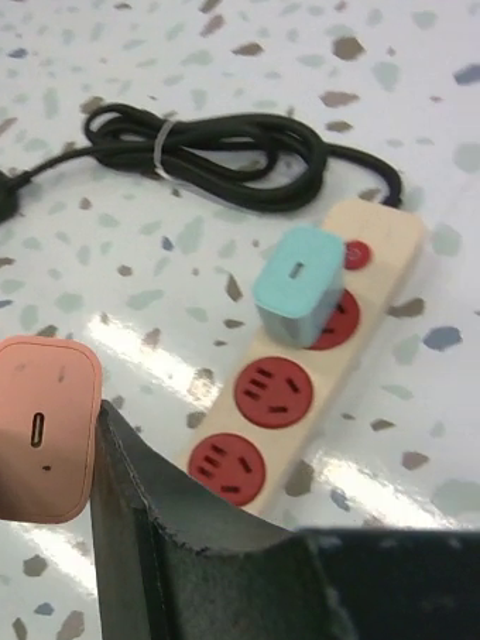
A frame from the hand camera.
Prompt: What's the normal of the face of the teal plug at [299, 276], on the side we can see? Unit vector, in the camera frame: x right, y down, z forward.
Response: [-0.16, -0.35, -0.92]

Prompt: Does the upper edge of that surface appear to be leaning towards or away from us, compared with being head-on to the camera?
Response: away

